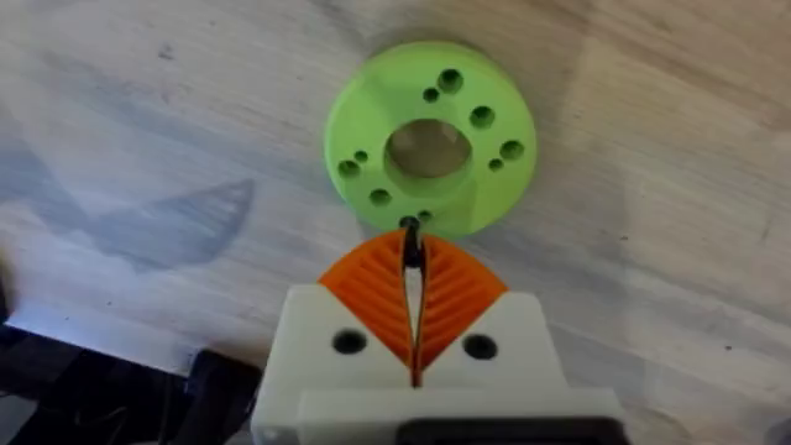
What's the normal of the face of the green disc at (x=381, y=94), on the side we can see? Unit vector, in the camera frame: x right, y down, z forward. (-0.10, 0.60, -0.80)
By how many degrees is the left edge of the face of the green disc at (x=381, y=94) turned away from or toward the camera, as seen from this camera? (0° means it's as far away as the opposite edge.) Away from the camera by 8 deg.
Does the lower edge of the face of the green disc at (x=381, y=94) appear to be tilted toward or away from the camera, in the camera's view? Away from the camera.
